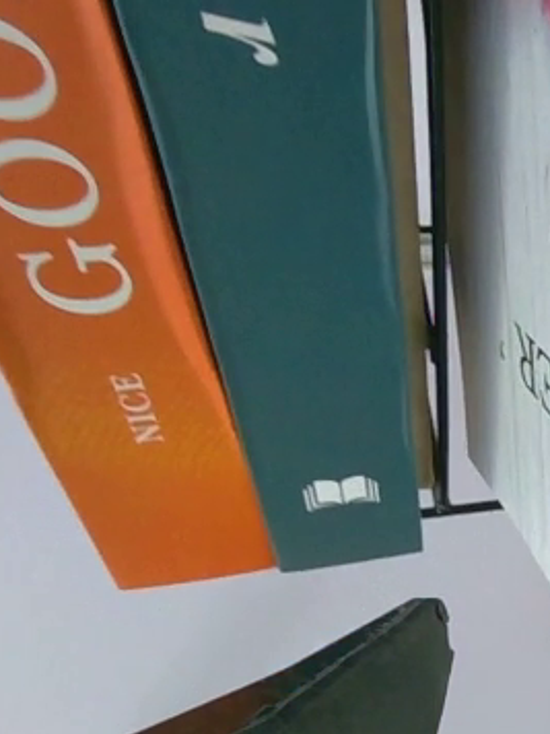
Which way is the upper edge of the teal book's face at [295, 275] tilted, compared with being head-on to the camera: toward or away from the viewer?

toward the viewer

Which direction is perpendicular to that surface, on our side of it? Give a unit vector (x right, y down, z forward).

[0.01, 0.66, -0.75]

